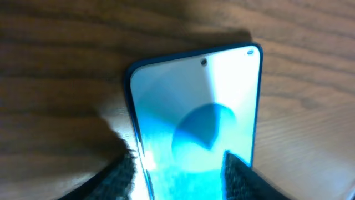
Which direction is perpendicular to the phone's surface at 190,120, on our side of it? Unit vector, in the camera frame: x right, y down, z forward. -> x=0.37, y=0.34, z=-0.87
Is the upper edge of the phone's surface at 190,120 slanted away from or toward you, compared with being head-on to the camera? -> Toward me
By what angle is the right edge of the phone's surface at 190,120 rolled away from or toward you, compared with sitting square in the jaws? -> Away from me by 22 degrees
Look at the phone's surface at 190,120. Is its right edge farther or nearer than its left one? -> Farther
